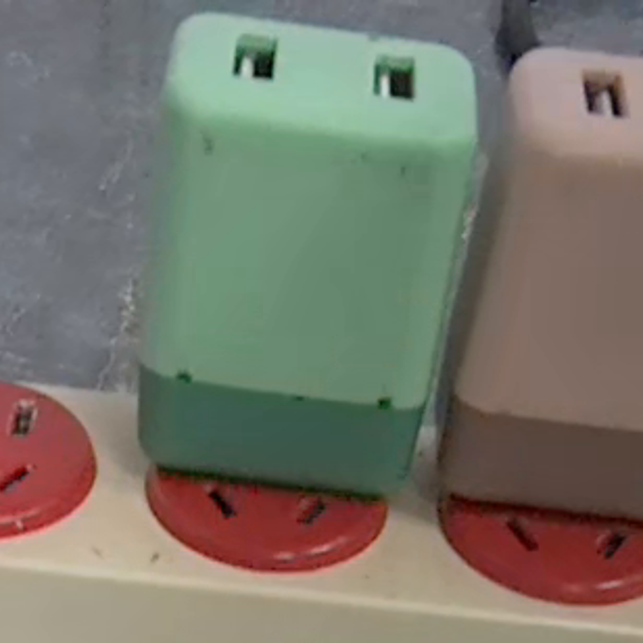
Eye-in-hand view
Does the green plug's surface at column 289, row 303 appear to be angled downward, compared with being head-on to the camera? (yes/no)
yes

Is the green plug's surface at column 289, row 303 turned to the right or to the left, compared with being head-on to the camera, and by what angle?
4° left

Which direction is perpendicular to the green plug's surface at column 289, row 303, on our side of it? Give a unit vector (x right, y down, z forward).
(-0.04, 0.42, -0.91)

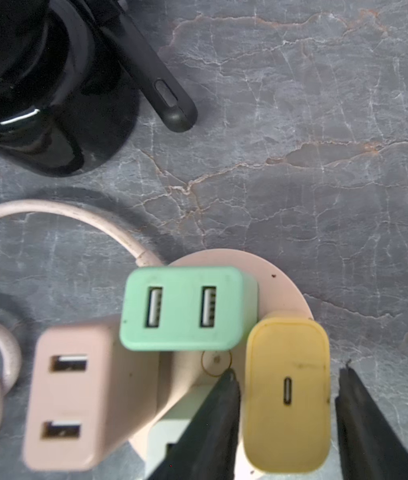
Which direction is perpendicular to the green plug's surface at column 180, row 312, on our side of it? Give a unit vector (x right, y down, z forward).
(-0.29, -0.19, -0.94)

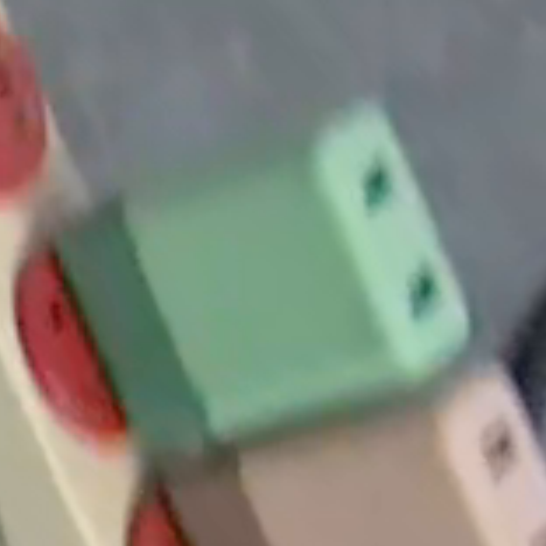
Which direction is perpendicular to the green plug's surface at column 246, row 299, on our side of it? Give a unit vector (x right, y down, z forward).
(-0.37, 0.21, -0.91)

